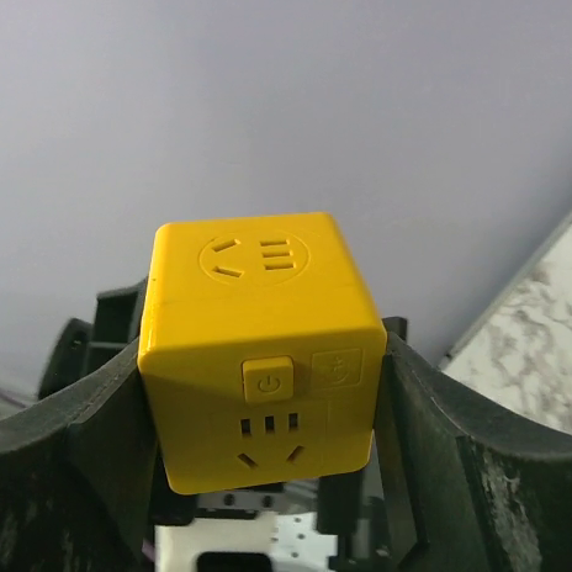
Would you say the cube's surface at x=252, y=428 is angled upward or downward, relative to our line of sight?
Down

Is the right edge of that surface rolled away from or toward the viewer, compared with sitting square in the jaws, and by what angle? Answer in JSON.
{"direction": "away", "degrees": 9}

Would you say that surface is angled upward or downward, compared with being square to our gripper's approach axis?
Up

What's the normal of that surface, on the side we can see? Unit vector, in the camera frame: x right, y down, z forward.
x=0.13, y=0.56, z=-0.82

